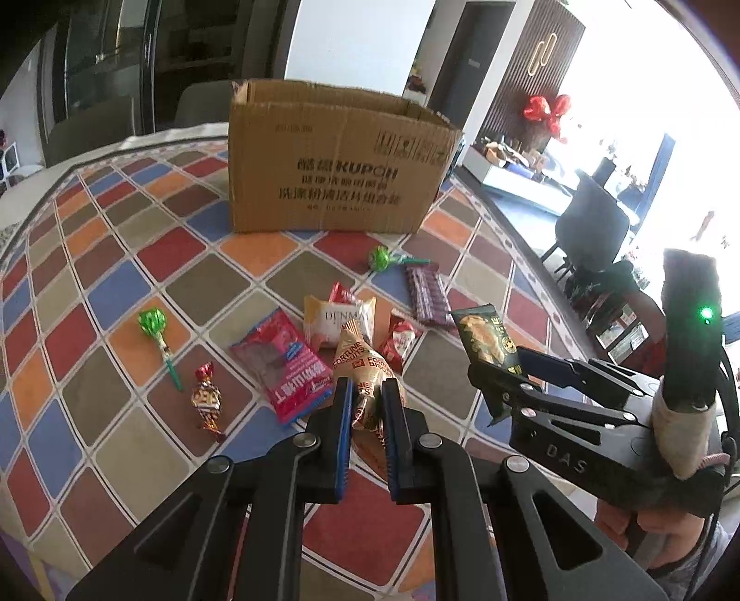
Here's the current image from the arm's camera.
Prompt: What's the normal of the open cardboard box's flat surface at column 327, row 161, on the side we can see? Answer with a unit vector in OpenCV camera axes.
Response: [0.24, 0.80, -0.55]

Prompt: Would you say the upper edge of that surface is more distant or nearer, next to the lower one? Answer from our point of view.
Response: nearer

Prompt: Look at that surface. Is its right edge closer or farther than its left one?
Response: farther

